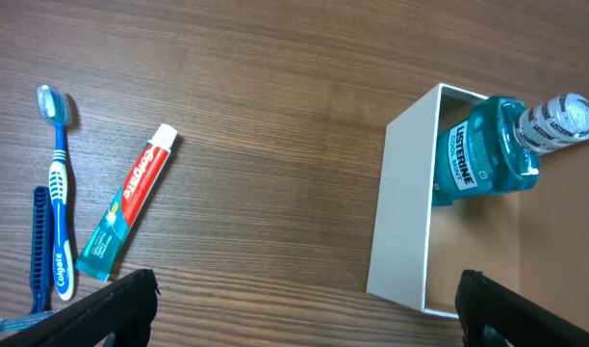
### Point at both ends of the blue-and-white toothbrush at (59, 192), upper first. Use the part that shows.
(57, 85) and (62, 300)

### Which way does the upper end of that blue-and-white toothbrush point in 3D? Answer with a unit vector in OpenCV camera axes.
[-0.17, -0.96, 0.20]

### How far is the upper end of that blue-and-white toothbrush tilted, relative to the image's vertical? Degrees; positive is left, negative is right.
2

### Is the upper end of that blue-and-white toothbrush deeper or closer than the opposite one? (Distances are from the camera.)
Deeper

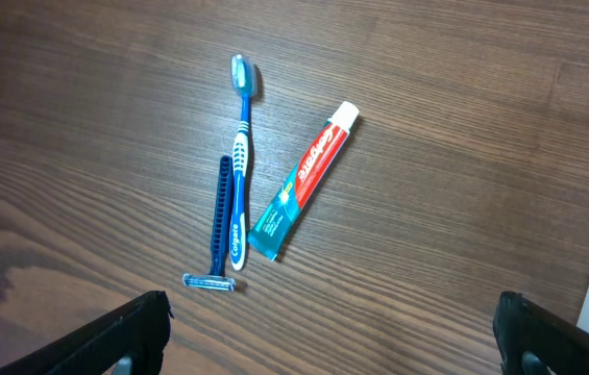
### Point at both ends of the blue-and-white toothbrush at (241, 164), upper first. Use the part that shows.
(247, 55) and (235, 269)

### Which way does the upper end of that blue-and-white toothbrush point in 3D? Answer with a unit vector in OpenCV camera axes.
[0.03, -0.99, 0.15]

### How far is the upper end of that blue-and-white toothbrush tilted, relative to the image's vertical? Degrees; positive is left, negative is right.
-3

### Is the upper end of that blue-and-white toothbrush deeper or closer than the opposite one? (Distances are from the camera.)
Deeper

